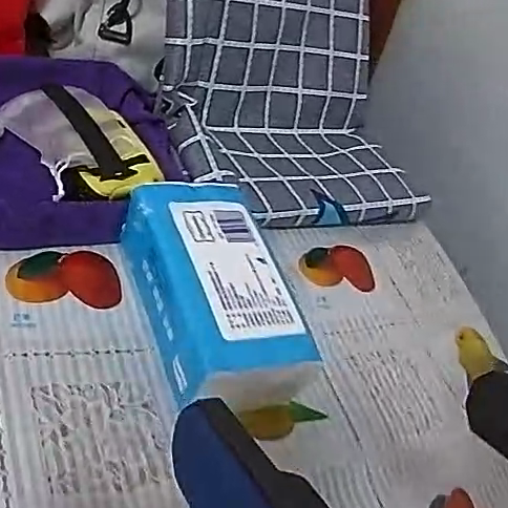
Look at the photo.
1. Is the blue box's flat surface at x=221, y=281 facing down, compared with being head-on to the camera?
nope
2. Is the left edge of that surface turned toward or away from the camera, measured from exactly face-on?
toward the camera
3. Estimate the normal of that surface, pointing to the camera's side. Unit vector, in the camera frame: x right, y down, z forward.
(0.39, -0.66, -0.64)
